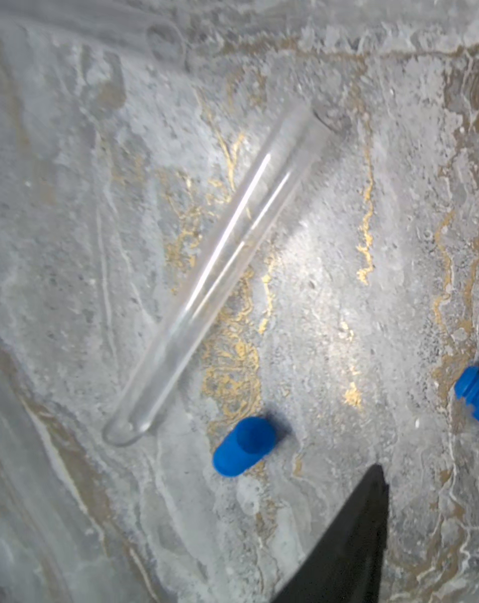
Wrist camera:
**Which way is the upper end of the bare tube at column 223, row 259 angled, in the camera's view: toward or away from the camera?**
Toward.

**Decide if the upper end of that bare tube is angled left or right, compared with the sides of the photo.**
Right.

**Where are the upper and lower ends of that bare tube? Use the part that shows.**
column 311, row 109 and column 115, row 445

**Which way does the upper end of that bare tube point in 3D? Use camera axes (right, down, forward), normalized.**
(0.42, -0.78, -0.48)

